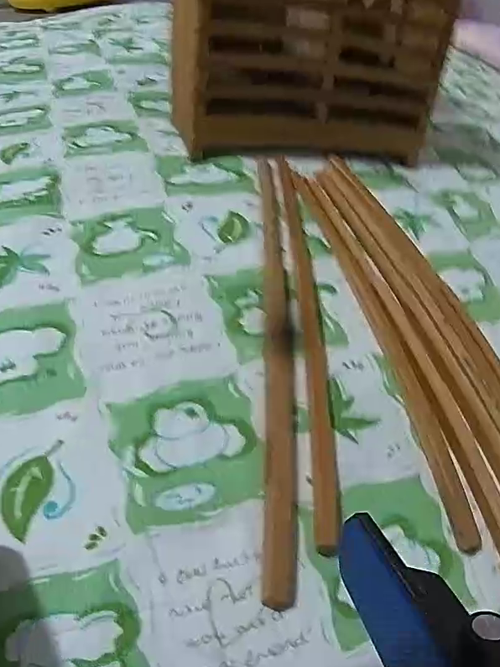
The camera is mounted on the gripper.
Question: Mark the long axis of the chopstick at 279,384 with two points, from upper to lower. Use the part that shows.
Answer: 265,159 and 276,610

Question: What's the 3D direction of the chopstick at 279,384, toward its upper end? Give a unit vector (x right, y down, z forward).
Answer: x=0.01, y=-0.73, z=0.68

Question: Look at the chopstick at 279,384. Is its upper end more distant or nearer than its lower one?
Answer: More distant.

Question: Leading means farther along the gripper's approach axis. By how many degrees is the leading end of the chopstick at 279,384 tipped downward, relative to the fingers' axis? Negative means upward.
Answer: -38

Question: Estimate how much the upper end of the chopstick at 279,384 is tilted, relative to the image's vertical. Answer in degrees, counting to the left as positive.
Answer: 1

